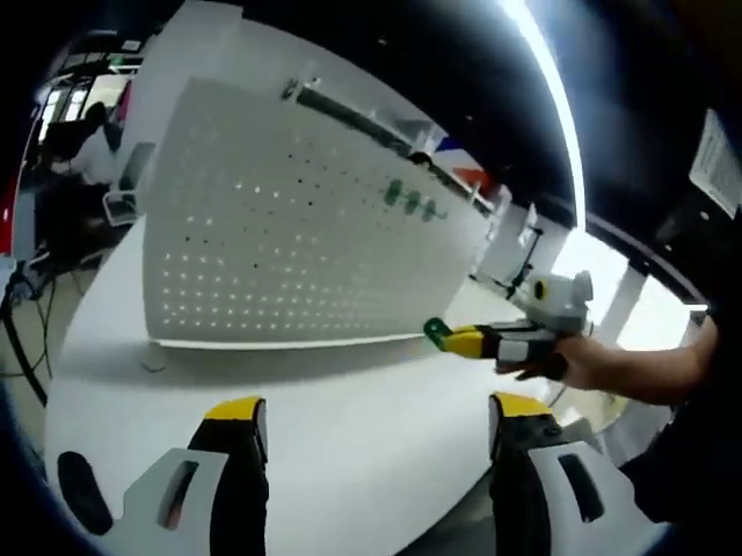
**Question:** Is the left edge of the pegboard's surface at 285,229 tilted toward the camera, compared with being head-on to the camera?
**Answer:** yes

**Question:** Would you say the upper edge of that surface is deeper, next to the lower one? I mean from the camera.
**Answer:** no

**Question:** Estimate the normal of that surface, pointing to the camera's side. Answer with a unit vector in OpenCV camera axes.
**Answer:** x=0.54, y=0.48, z=-0.69

